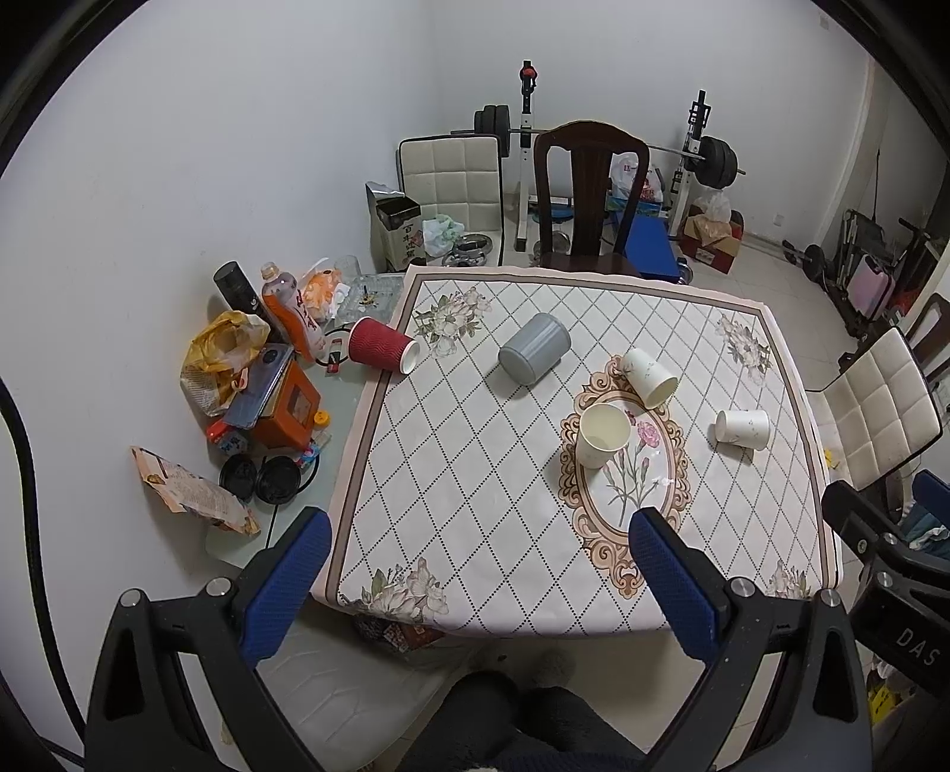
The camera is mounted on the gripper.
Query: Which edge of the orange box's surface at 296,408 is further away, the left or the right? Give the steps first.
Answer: Normal (right, down, forward): (0.99, -0.03, -0.10)
Result: Right
